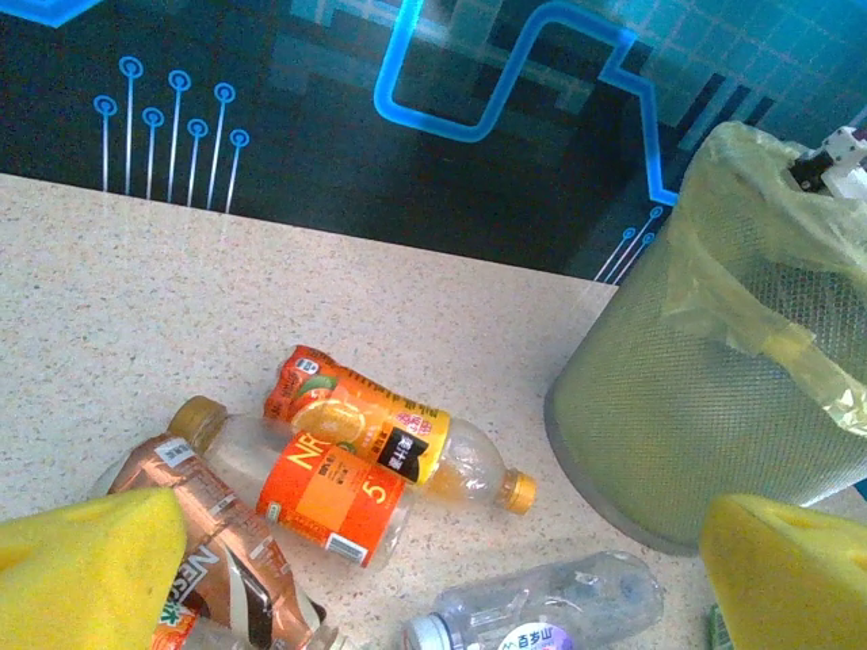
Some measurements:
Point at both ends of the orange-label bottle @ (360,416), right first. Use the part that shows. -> (441,456) and (277,376)
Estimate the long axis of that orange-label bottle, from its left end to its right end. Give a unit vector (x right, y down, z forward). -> x=0.88, y=0.46, z=0.12
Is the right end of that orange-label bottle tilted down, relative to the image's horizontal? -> yes
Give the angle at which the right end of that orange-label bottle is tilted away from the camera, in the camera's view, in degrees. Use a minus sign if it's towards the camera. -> 4
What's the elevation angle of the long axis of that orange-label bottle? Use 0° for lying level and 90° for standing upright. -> 3°
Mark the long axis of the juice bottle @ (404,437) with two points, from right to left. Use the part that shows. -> (533,500) and (278,375)
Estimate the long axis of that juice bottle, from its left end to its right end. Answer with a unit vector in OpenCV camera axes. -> x=0.88, y=0.46, z=0.13
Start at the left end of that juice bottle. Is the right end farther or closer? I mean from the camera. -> farther
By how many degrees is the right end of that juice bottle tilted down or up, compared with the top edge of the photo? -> 26° down
